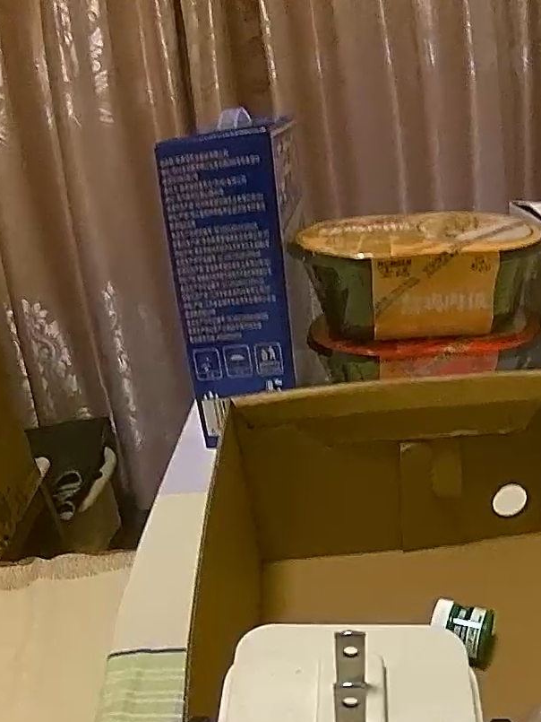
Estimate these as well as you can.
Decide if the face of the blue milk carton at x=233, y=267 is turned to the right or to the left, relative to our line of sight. left
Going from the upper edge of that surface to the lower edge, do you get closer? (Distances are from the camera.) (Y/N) N
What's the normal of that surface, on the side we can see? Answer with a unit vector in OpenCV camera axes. (-0.11, 0.40, -0.91)
